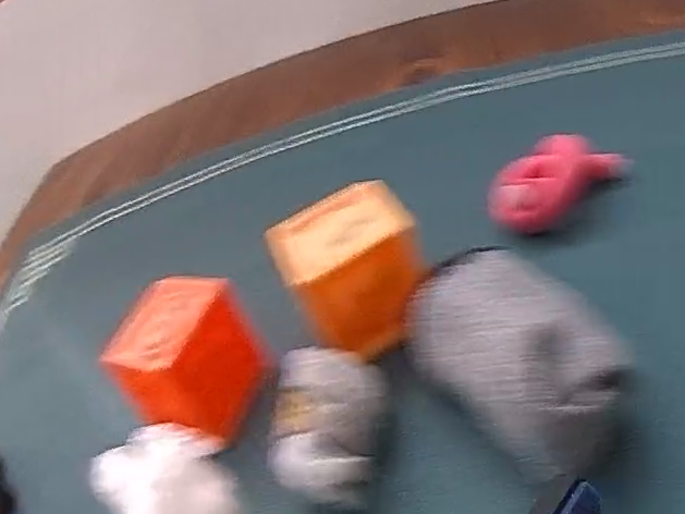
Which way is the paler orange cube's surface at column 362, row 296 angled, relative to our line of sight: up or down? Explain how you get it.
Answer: Normal (right, down, forward): (0.29, 0.42, -0.86)
Result: down
